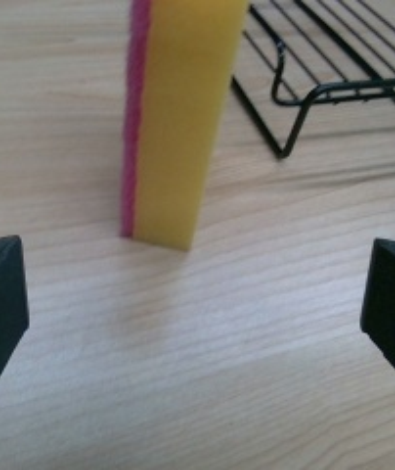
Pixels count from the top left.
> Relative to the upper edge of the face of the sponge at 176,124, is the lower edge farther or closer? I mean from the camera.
Farther
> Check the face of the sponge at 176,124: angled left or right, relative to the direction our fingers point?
Left
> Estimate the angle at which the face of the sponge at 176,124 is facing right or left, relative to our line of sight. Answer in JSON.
{"direction": "left", "degrees": 9}
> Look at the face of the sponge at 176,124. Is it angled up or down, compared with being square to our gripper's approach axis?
Down
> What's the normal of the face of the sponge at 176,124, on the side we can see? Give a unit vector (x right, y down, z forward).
(-0.11, 0.75, -0.65)
